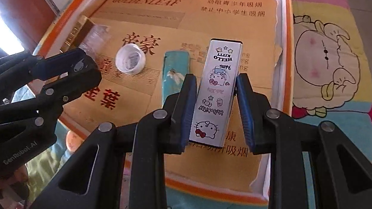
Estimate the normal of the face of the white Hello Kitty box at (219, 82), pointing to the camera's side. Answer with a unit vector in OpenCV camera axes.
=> x=-0.27, y=-0.17, z=-0.95
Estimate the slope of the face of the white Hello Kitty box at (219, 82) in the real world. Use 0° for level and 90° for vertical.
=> 7°.
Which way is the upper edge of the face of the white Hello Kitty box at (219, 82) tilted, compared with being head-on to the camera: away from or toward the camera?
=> Away.
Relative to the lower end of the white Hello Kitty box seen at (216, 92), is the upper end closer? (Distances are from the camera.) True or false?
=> False.
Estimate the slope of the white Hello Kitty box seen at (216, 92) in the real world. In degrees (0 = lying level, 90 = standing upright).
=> 8°.
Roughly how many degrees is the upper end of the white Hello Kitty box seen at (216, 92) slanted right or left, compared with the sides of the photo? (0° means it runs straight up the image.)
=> 13° right.
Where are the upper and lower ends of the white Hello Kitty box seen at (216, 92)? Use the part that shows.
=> (228, 38) and (204, 145)
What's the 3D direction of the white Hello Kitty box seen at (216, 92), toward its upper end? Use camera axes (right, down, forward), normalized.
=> x=0.26, y=-0.96, z=0.08
